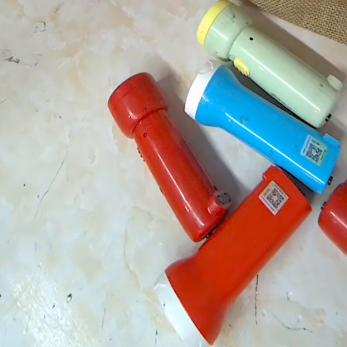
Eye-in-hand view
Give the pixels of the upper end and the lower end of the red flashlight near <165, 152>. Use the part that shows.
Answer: <124, 81> and <211, 231>
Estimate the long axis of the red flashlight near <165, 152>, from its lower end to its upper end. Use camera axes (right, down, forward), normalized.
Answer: x=-0.56, y=-0.81, z=0.20
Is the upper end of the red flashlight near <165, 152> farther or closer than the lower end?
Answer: farther
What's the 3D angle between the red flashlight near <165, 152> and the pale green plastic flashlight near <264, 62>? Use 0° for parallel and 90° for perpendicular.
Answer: 13 deg
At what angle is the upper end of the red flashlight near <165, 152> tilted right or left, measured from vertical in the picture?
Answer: left by 30 deg
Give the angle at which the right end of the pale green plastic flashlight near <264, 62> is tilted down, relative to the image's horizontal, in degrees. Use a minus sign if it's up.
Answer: 40
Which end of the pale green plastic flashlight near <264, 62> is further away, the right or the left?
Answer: left
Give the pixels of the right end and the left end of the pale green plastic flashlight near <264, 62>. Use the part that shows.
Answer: <329, 116> and <205, 14>
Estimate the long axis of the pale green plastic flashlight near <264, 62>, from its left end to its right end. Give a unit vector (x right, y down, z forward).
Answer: x=0.73, y=0.66, z=-0.18
